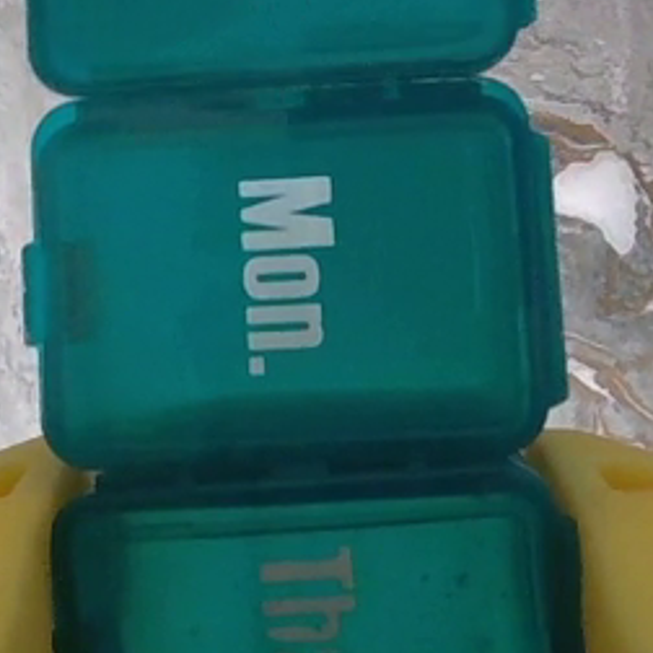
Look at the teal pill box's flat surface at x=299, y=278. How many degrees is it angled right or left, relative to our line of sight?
5 degrees left
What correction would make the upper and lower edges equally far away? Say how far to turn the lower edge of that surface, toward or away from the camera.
turn it 5 degrees toward the camera
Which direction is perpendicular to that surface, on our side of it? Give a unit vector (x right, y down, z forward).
x=-0.07, y=0.12, z=-0.99
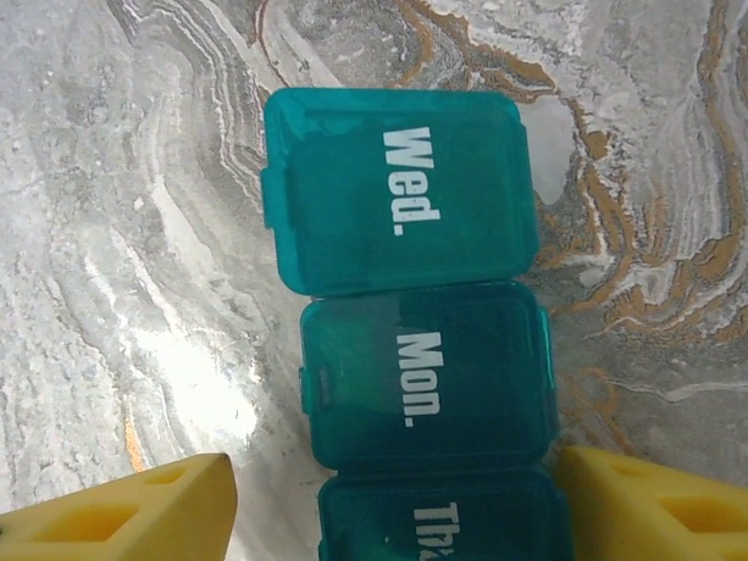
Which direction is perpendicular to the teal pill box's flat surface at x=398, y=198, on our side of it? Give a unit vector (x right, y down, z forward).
x=-0.13, y=0.02, z=-0.99
